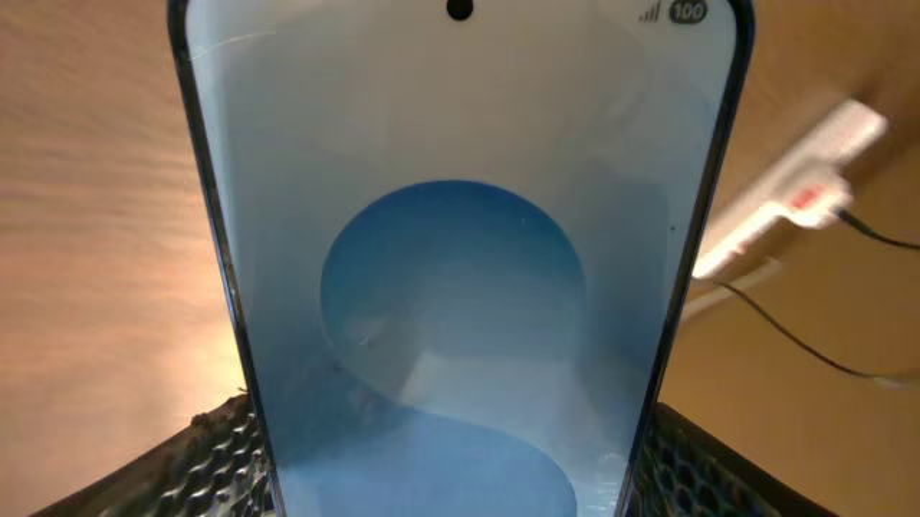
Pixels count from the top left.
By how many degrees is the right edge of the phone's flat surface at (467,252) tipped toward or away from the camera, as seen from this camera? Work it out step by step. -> Normal (right, down, forward): x=-0.02, y=0.38, z=-0.93
Result: 0°
